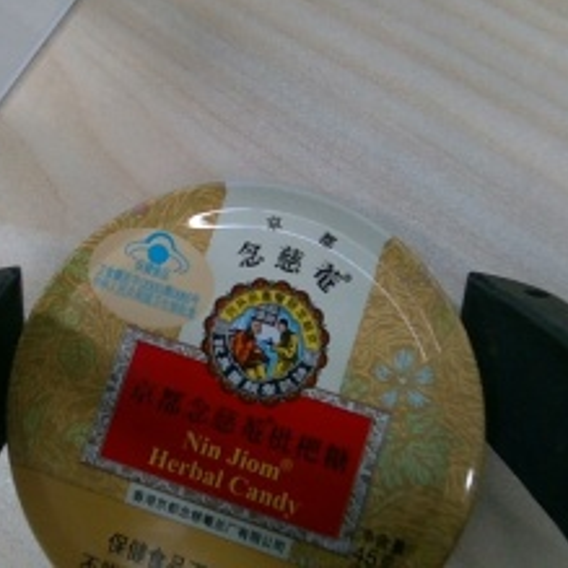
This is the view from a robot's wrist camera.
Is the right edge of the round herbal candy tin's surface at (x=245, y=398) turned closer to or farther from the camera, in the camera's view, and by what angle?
farther by 3 degrees

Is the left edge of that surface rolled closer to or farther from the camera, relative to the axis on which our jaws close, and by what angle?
farther by 4 degrees

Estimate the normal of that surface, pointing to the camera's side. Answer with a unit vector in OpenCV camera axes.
[0.12, -0.05, -0.99]

